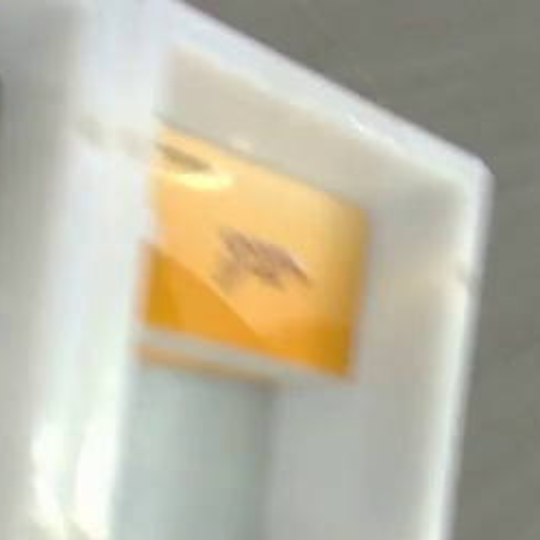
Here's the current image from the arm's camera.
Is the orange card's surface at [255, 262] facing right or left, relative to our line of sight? Right.
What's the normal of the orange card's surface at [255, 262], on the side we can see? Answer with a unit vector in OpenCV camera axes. x=0.62, y=-0.09, z=-0.78
